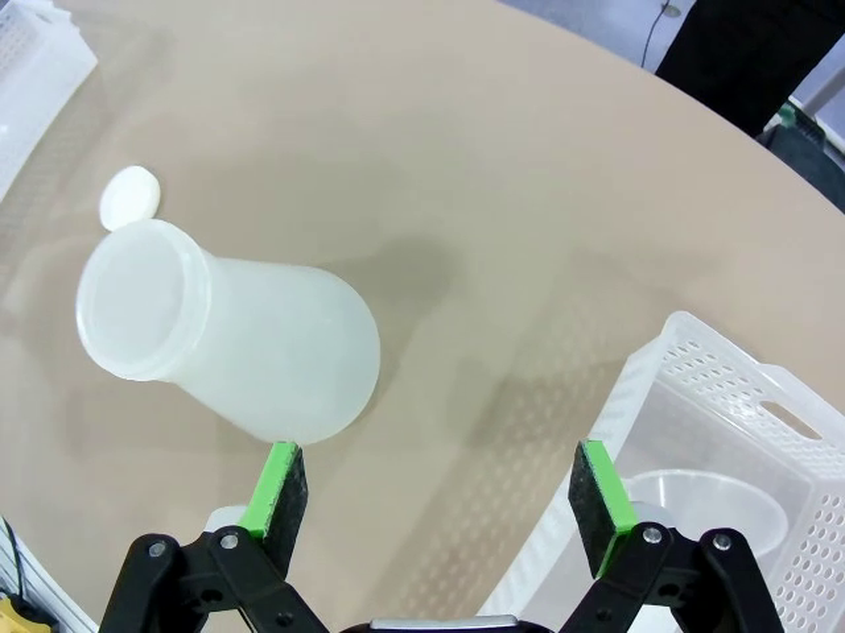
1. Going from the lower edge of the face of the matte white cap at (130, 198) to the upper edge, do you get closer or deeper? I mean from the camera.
Deeper.
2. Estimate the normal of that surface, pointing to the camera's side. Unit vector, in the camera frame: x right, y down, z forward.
[-0.07, -0.16, -0.98]
